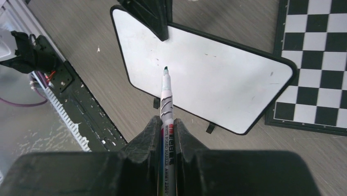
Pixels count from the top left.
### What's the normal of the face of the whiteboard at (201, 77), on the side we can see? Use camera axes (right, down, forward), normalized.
[-0.47, 0.71, -0.52]

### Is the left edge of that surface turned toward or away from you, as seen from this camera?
away

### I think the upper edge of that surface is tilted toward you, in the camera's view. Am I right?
yes

